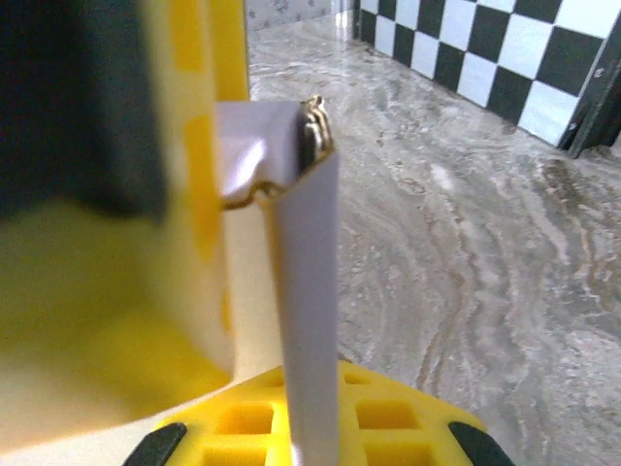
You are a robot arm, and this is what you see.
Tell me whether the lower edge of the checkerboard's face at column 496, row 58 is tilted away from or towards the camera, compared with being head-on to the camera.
away from the camera

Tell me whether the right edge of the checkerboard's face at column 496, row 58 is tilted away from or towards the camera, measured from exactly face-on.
towards the camera

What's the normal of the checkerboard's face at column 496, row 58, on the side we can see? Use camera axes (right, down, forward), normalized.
(-0.91, 0.31, -0.27)

